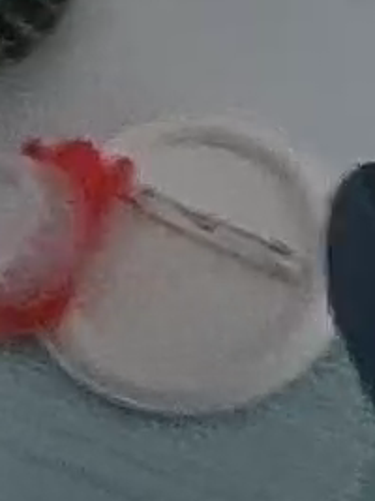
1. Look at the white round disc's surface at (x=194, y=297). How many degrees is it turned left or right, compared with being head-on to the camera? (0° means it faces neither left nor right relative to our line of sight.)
left by 1°
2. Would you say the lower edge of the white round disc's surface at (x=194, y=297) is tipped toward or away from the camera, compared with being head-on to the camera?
toward
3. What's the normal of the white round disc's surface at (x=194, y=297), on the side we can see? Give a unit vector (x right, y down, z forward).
(-0.03, -0.35, -0.94)
